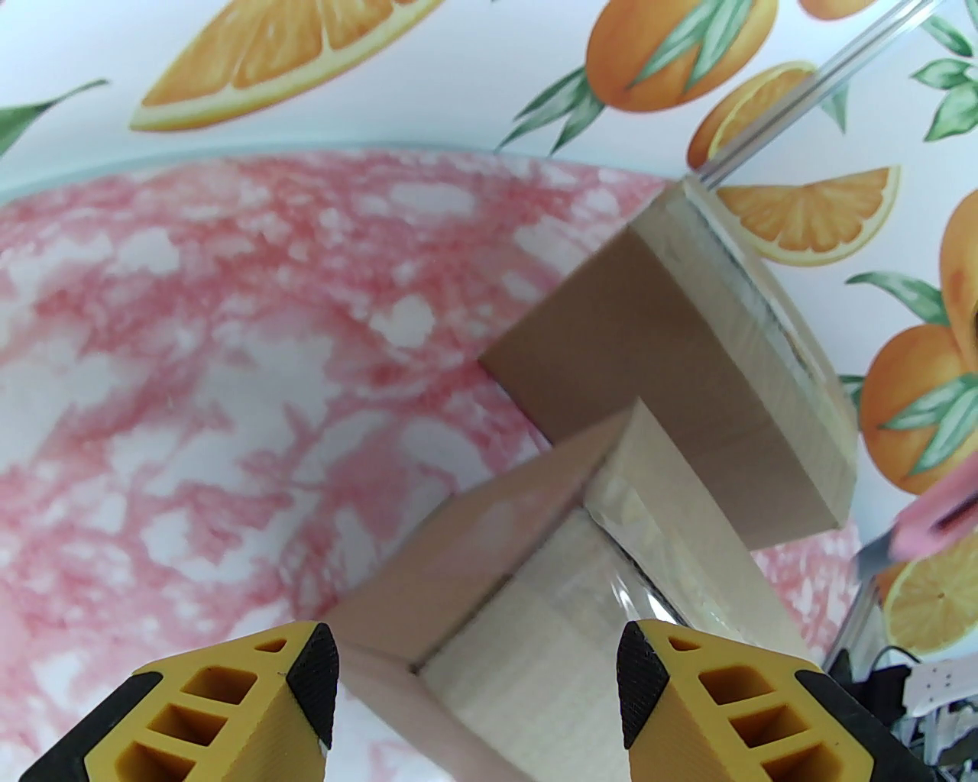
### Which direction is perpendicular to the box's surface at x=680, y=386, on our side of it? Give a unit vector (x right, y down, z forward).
(-0.58, 0.55, -0.60)

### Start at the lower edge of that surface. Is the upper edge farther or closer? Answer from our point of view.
Closer

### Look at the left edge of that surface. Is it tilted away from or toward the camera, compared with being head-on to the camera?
Away

